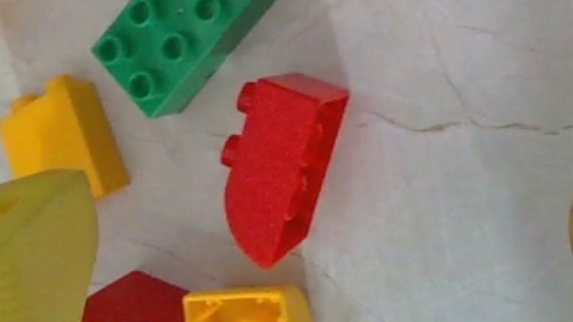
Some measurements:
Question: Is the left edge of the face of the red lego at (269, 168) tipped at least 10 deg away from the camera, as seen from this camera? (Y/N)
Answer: Y

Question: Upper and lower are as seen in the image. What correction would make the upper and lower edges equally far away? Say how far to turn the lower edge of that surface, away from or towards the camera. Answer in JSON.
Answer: {"turn": "towards", "degrees": 11}

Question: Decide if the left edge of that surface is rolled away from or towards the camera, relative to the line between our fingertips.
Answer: away

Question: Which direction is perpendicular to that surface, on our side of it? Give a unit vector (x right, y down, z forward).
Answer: (-0.35, 0.18, -0.92)

